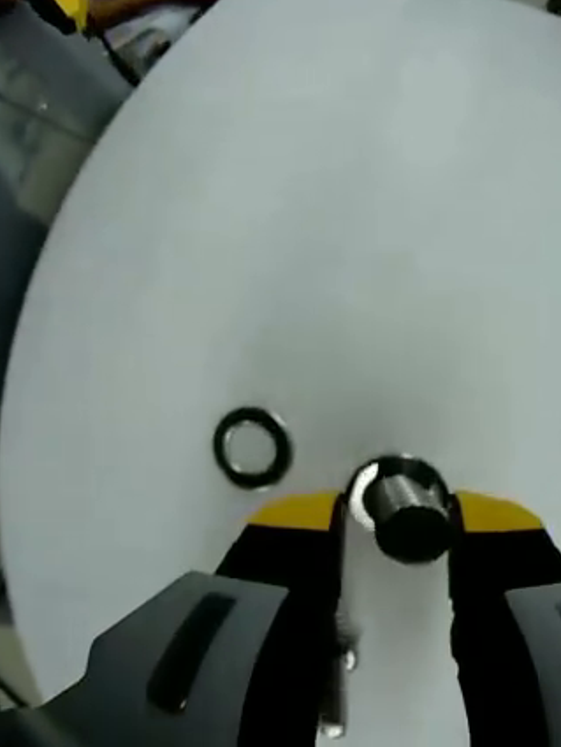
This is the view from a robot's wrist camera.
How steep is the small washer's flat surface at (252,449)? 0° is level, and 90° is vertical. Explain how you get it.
Normal (right, down, forward): [-0.20, -0.12, -0.97]
Up: [-0.21, -0.12, -0.97]
Result: 0°
